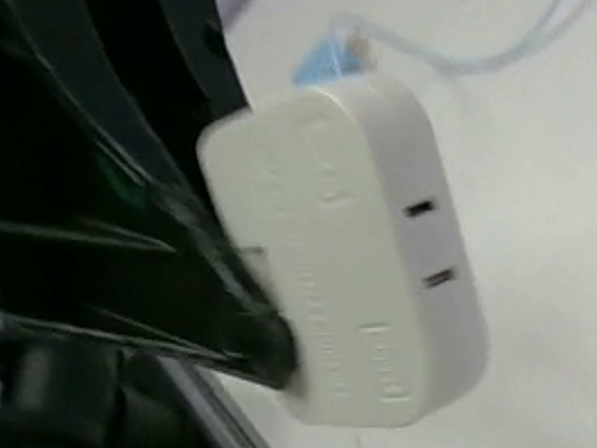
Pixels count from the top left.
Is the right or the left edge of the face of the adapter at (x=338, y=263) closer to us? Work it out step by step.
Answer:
Normal (right, down, forward): [-0.70, 0.27, -0.67]
Result: The right edge
